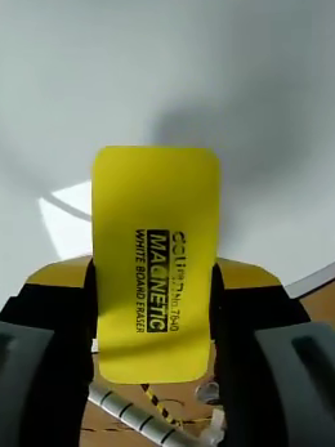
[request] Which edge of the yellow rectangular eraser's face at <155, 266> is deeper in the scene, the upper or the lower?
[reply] The lower edge
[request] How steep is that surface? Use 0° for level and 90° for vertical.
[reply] 11 deg
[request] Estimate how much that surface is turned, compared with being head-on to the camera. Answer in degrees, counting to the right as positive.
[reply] 4
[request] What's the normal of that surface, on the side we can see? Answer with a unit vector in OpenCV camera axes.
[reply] x=0.10, y=0.13, z=-0.99
